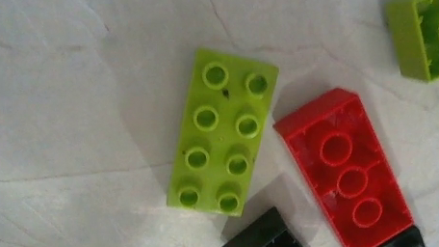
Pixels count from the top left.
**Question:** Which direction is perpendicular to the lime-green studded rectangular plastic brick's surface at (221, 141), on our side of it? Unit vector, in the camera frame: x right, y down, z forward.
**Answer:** x=0.10, y=0.21, z=-0.97

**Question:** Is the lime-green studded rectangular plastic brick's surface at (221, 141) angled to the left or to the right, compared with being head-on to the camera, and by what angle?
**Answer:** 6° right.

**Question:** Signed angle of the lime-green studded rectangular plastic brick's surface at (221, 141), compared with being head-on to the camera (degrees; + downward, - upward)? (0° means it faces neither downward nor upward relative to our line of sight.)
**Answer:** 15

